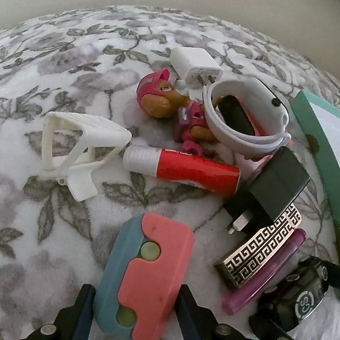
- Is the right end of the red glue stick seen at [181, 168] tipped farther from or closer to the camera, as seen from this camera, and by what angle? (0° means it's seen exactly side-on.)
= Closer to the camera by 2 degrees
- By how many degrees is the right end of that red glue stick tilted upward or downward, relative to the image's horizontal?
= Downward by 14 degrees
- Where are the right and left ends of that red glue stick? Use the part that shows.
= [239, 184] and [123, 155]
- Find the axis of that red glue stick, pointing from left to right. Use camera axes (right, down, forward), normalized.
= x=0.97, y=0.22, z=-0.08
